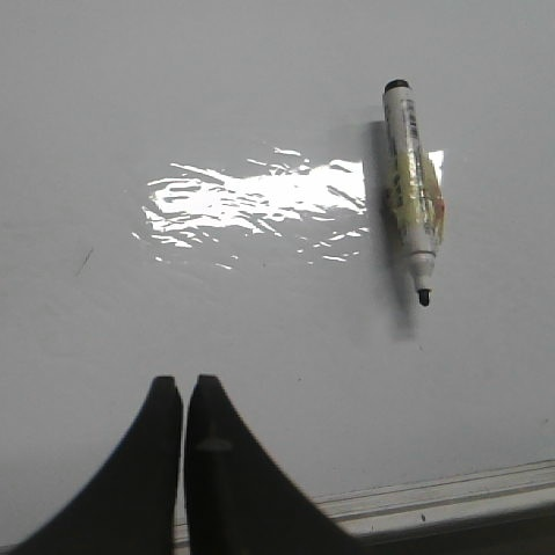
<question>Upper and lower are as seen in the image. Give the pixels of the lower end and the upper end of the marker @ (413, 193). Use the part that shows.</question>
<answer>(428, 305) and (397, 79)</answer>
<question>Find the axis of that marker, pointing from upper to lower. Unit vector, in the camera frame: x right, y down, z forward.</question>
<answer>x=0.05, y=0.96, z=-0.26</answer>
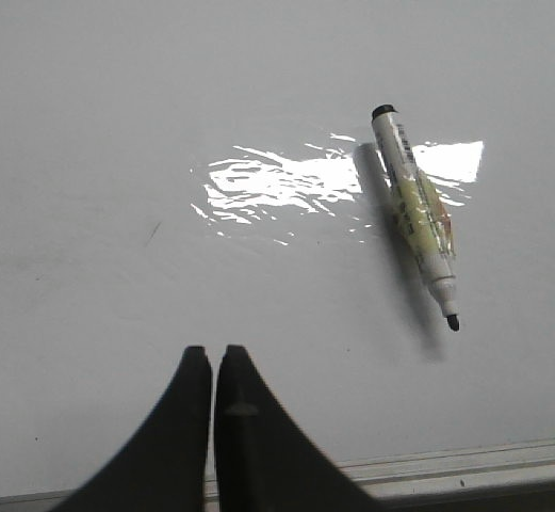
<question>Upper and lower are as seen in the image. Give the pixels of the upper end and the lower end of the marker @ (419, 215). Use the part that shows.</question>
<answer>(383, 104) and (458, 329)</answer>
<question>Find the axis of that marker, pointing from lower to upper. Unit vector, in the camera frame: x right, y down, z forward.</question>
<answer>x=-0.21, y=-0.94, z=0.27</answer>
